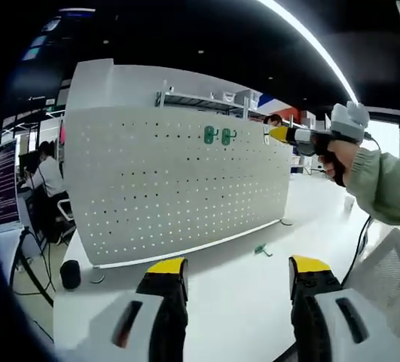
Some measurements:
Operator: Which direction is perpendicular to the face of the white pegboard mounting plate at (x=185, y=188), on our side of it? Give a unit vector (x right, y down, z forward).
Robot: x=0.42, y=0.20, z=-0.88
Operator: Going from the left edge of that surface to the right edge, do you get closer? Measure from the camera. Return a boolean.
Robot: false
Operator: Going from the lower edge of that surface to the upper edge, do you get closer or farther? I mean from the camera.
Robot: closer
